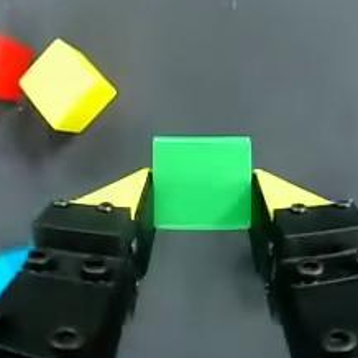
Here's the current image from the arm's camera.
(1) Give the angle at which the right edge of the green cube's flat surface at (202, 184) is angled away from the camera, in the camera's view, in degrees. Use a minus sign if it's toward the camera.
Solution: -1
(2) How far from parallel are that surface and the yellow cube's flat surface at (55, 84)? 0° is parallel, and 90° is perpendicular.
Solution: 13 degrees
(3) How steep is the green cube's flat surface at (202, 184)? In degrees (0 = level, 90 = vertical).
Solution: 14 degrees
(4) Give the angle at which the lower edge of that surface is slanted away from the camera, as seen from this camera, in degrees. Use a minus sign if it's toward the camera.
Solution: -6
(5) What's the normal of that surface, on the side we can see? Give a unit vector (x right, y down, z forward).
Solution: x=-0.09, y=-0.12, z=-0.99
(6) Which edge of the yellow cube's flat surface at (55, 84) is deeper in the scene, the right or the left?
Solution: Left
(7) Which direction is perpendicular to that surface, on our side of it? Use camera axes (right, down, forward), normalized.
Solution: x=-0.11, y=0.11, z=-0.99
